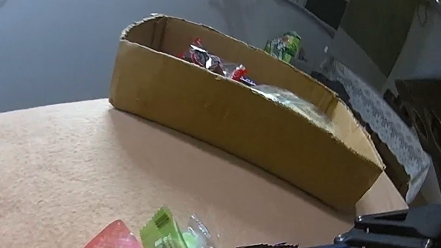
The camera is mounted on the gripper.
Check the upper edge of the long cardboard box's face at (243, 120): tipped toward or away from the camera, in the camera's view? toward
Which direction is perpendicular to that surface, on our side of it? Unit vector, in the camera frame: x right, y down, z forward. x=-0.13, y=0.61, z=-0.78
